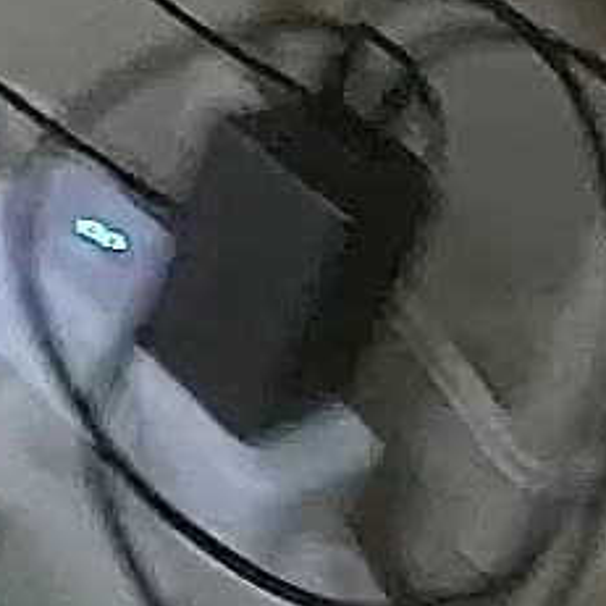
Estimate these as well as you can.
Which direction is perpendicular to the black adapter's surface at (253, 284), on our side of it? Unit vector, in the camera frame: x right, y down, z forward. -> (-0.60, 0.27, -0.75)
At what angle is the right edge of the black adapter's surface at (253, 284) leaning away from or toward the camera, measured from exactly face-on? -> toward by 40 degrees
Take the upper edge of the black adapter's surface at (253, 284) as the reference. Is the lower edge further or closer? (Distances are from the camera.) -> further
